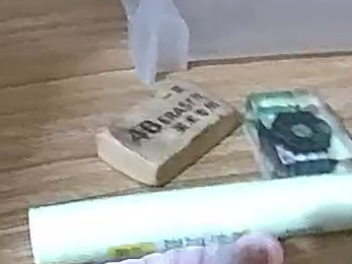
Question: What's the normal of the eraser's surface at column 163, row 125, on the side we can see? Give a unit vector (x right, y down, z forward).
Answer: [0.06, -0.77, -0.64]

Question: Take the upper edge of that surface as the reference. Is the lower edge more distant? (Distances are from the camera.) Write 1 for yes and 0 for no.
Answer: 0

